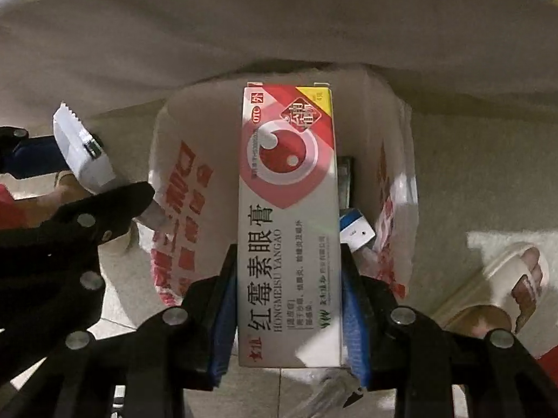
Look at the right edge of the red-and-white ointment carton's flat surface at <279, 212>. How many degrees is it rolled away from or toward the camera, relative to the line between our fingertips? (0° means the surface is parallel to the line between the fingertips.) Away by 1 deg
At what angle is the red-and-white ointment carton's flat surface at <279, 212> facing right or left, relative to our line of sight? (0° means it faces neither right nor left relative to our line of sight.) 0 deg
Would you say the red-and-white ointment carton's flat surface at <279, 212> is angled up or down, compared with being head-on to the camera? Up
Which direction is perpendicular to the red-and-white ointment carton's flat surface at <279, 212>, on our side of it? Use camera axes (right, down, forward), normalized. x=-0.01, y=-0.22, z=-0.97
